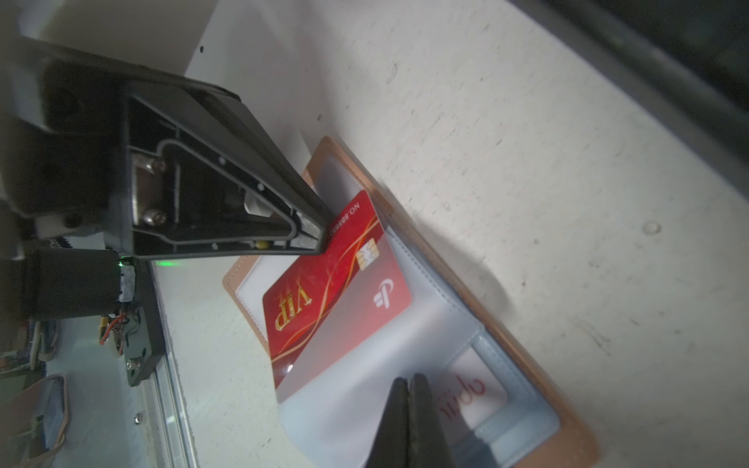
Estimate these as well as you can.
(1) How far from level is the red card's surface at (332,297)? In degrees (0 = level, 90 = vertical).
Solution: 11 degrees
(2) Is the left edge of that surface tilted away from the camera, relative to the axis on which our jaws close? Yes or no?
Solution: yes
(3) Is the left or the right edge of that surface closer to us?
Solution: the right edge
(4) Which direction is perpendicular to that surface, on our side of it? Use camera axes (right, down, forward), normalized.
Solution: [-0.60, -0.25, -0.76]
